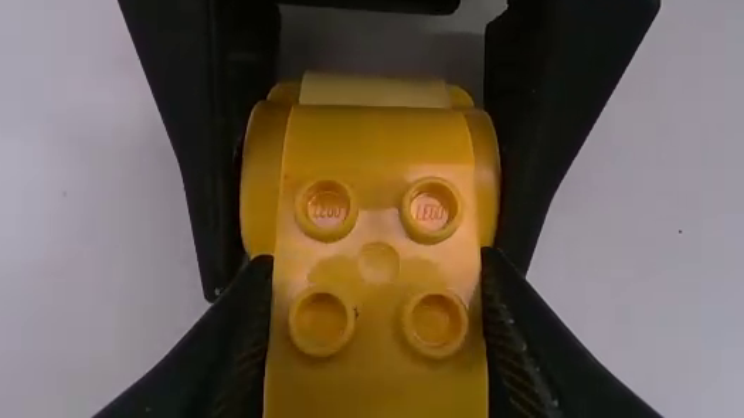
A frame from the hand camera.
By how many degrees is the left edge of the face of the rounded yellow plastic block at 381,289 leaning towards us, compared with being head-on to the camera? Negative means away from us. 2
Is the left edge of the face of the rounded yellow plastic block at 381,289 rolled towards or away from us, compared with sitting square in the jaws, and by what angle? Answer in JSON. {"direction": "towards", "degrees": 2}
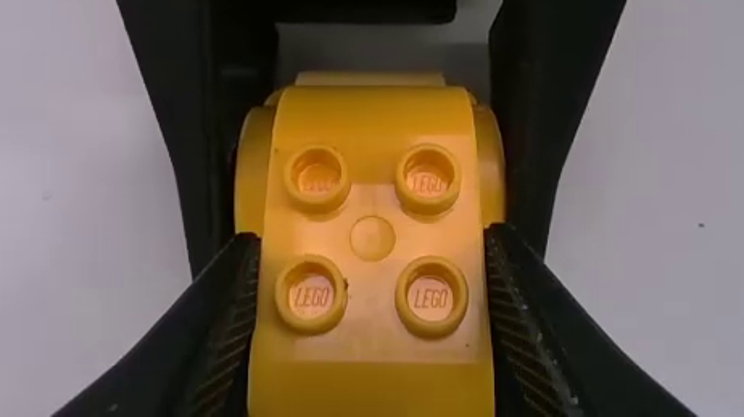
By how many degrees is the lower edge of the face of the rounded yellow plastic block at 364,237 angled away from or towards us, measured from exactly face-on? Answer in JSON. {"direction": "towards", "degrees": 14}
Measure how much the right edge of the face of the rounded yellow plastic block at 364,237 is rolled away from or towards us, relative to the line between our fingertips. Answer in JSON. {"direction": "away", "degrees": 1}
